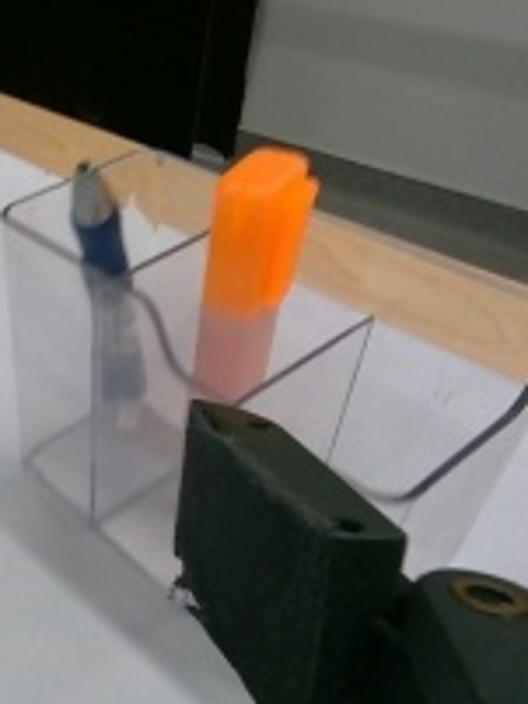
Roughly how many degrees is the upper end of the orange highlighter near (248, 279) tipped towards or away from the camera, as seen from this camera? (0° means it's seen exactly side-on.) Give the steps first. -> Ends: upper (276, 150); lower (221, 400)
Axis, lower to upper (right, down, forward): x=0.18, y=-0.78, z=-0.60
Result: 33 degrees towards
